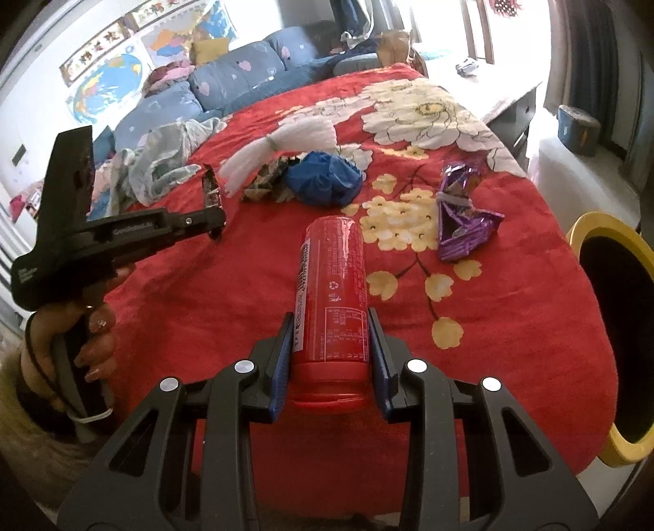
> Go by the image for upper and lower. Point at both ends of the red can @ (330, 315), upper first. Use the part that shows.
(331, 215) and (329, 413)
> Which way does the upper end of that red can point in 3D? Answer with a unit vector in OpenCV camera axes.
[0.01, -0.84, 0.54]
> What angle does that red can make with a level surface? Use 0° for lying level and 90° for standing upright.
4 deg
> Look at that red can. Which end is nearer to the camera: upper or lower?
the lower end
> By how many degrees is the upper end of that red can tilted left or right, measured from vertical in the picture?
right by 1 deg
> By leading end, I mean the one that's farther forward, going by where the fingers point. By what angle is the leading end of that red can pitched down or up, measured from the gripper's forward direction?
up by 41 deg
